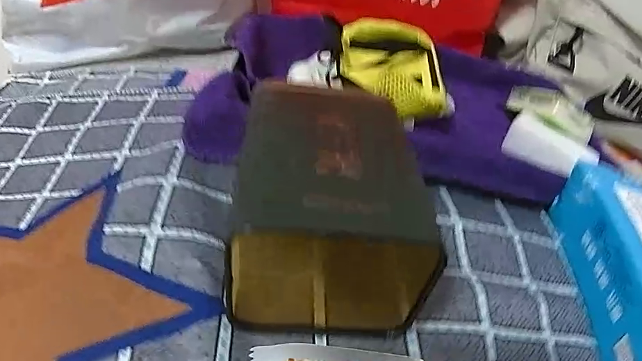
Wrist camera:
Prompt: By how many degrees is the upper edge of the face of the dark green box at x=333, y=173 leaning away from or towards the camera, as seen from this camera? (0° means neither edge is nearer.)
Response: Away by 53°.

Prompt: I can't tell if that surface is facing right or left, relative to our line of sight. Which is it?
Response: Right.

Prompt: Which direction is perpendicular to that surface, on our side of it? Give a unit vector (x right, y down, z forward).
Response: x=0.14, y=-0.78, z=-0.61

